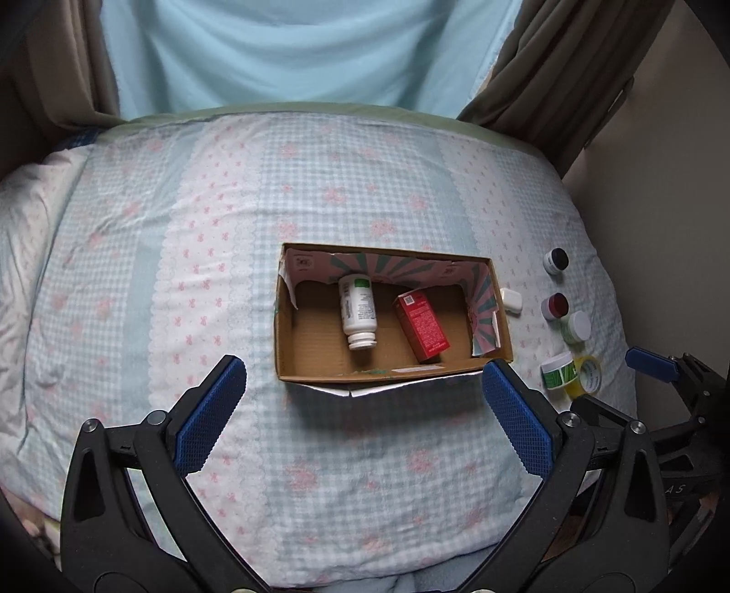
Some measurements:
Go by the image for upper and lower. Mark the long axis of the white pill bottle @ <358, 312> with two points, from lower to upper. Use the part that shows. <363, 350> and <354, 273>
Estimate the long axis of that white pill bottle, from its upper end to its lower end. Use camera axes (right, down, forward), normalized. [0.12, 0.96, -0.26]
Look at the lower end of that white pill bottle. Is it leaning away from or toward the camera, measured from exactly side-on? Toward
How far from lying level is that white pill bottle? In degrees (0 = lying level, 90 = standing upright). 5 degrees
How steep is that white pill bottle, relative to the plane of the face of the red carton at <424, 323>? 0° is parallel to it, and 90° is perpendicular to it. 6 degrees
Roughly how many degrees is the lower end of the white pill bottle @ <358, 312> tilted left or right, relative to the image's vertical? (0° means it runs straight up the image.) Right by 7 degrees
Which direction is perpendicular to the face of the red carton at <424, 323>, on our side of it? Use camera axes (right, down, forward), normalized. [0.12, -0.37, -0.92]
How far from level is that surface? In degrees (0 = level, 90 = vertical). 4 degrees
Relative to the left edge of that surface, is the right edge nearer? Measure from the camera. Nope
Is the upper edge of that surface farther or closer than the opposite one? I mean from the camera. Farther
